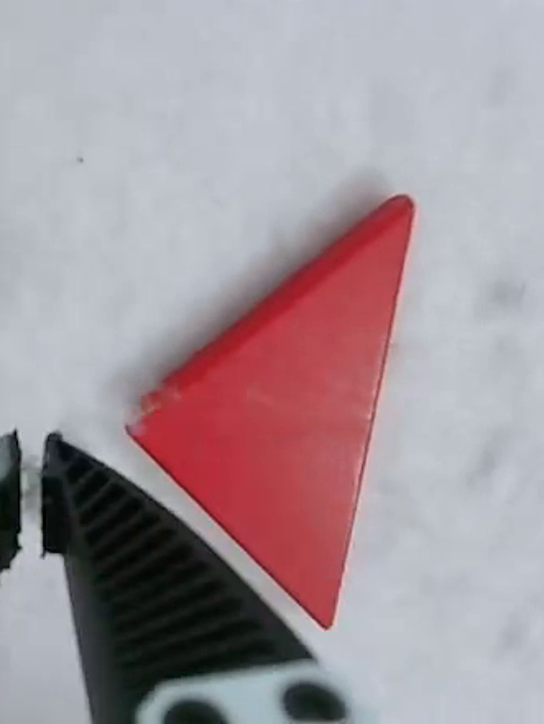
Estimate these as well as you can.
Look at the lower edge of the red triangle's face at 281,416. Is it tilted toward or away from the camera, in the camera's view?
Away.
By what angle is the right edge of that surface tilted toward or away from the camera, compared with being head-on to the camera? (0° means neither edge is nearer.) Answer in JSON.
{"direction": "away", "degrees": 15}
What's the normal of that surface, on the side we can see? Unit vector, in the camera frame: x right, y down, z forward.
(0.23, 0.36, -0.90)
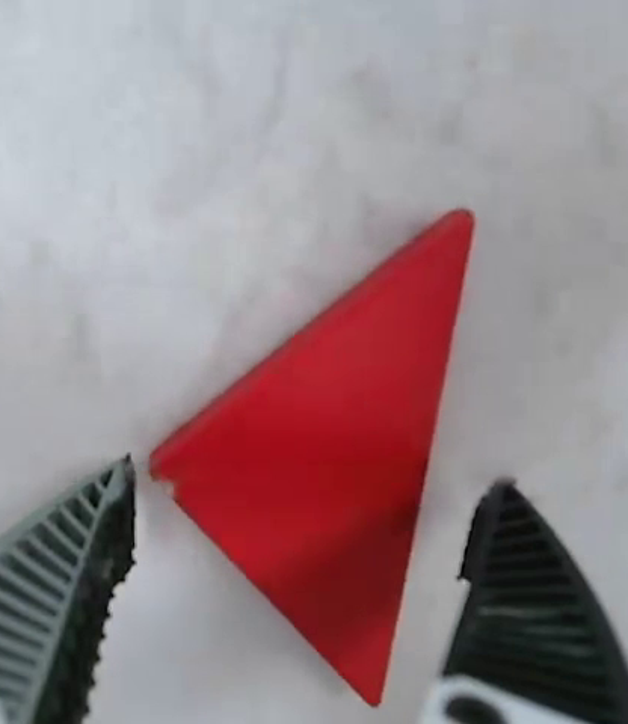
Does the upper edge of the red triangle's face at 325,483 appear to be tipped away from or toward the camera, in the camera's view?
Toward.
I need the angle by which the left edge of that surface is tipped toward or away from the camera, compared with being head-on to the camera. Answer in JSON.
{"direction": "toward", "degrees": 17}
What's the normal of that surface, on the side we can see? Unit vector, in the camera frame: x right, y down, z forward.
(0.25, 0.25, -0.93)
